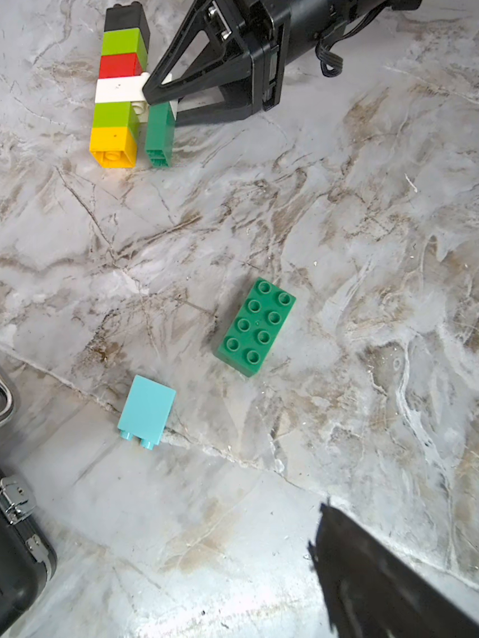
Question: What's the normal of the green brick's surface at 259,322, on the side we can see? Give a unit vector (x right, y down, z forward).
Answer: [0.14, -0.31, -0.94]

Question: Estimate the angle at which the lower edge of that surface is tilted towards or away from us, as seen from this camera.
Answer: 18° towards

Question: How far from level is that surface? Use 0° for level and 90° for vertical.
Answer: 5°

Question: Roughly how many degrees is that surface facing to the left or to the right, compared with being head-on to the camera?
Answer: 11° right

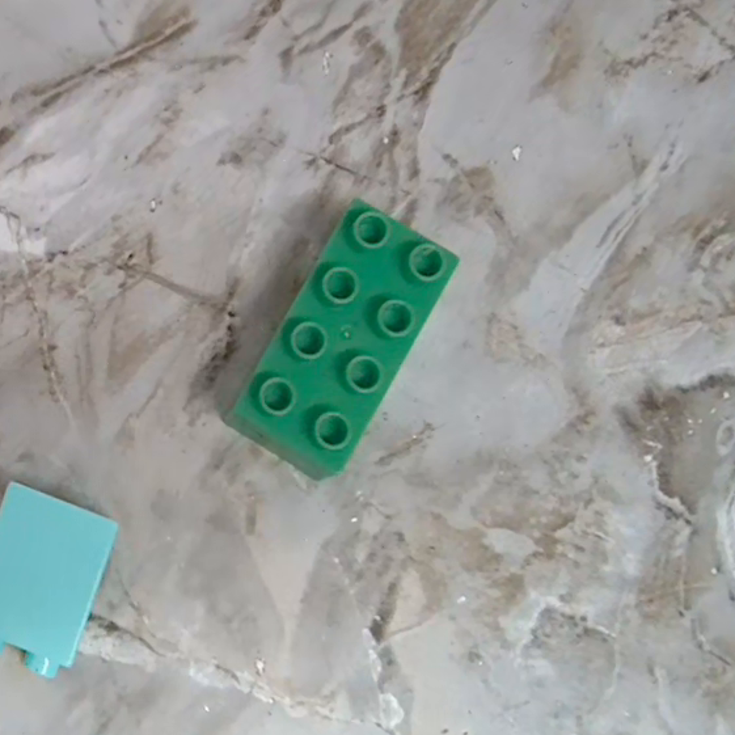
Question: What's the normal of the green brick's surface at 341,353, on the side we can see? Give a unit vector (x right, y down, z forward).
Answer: [0.22, -0.22, -0.95]

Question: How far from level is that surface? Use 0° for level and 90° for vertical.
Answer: 5°

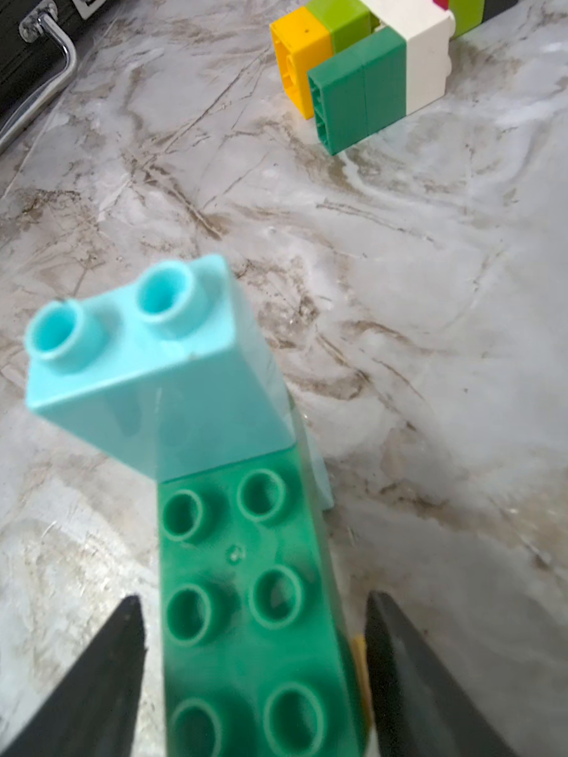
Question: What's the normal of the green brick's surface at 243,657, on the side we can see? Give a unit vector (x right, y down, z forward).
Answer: [-0.25, -0.39, -0.89]

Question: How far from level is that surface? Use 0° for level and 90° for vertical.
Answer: 3°

